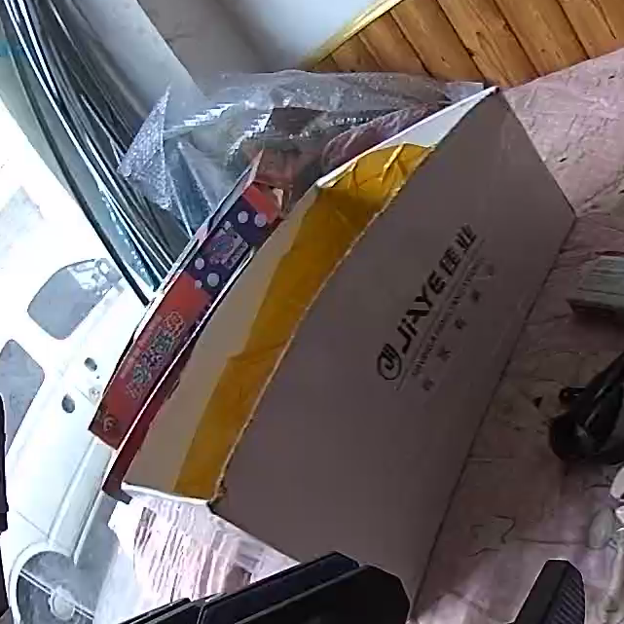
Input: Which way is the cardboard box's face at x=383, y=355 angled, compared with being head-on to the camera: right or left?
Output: Right
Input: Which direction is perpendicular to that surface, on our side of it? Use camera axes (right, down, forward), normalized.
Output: [0.51, -0.15, -0.85]
